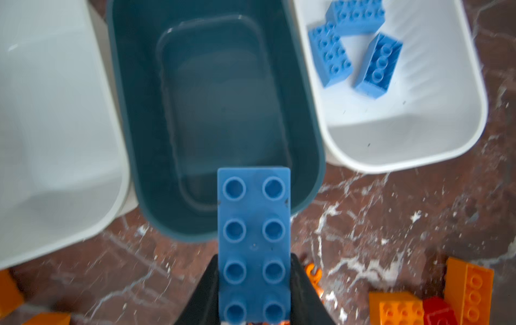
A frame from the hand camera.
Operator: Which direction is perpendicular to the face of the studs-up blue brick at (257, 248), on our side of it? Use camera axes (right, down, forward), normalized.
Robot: x=0.04, y=-0.01, z=-1.00
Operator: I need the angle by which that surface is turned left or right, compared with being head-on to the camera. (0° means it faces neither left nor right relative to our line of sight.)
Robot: Right by 3 deg
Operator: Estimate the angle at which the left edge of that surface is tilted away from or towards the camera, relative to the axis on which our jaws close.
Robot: Towards the camera by 1 deg
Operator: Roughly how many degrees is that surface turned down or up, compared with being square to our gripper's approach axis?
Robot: Up by 27 deg
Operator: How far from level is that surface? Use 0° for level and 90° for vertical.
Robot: 4 deg
